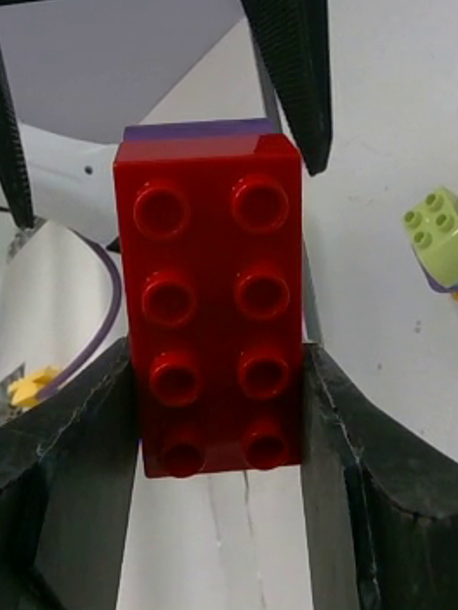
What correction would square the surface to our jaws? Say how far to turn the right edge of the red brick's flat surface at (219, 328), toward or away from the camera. turn it 4° toward the camera
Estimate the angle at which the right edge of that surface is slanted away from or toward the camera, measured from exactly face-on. 2° away
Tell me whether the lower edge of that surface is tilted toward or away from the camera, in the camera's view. away
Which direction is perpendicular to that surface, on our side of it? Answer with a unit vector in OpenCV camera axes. (0.04, 0.39, -0.92)
